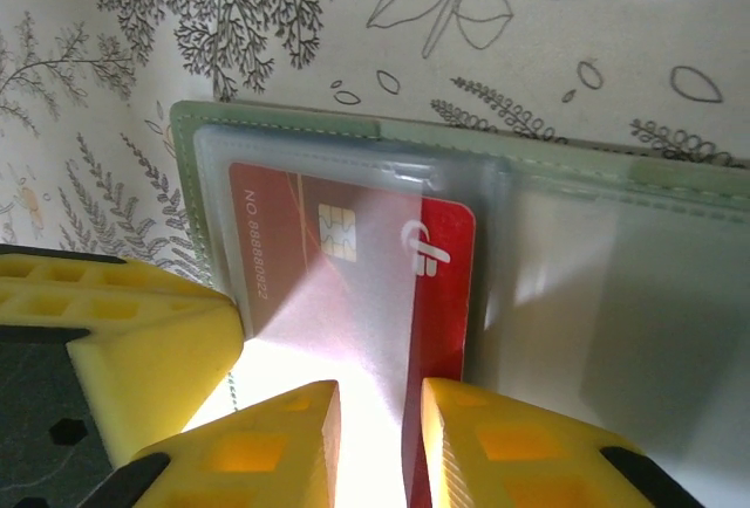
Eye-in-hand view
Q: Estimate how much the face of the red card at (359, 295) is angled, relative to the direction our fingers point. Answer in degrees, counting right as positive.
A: -33
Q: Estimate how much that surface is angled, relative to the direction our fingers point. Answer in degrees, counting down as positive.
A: 0
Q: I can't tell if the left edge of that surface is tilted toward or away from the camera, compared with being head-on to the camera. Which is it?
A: away from the camera
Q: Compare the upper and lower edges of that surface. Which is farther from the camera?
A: the lower edge
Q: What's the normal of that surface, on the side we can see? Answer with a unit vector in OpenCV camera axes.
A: (-0.54, 0.41, -0.73)
